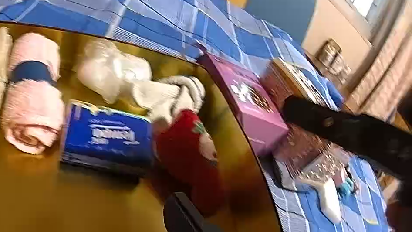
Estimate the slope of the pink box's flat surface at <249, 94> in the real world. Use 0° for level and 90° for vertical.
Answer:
2°
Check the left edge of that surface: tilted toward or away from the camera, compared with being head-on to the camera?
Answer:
toward
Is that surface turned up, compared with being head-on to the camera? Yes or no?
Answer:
yes
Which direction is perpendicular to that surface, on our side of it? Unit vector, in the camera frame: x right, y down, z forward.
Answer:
[0.54, -0.69, -0.49]
